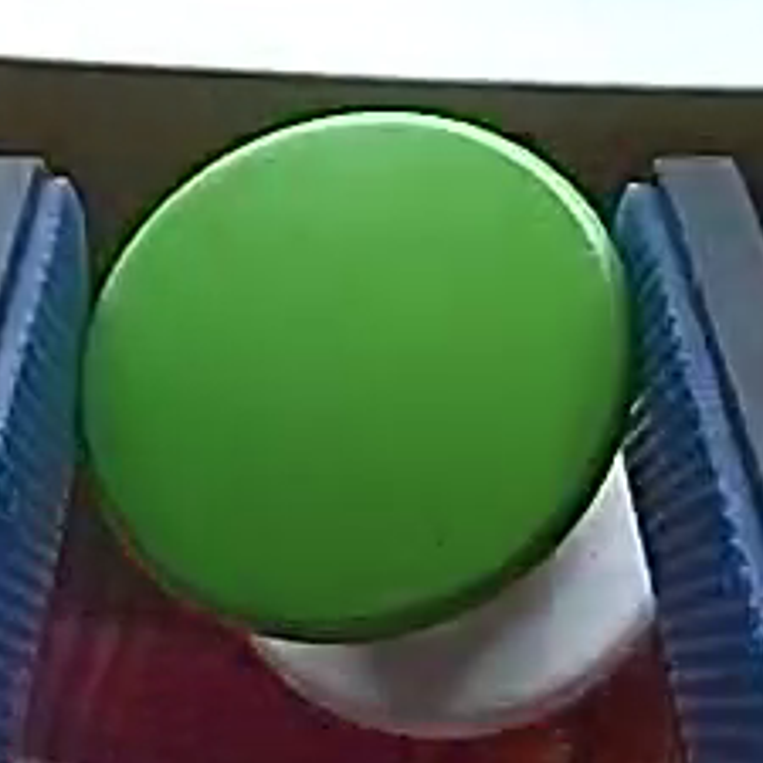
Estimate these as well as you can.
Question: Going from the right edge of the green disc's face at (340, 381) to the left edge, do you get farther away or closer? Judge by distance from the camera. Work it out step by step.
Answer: Normal (right, down, forward): (-0.19, -0.33, -0.92)
Result: Farther away.

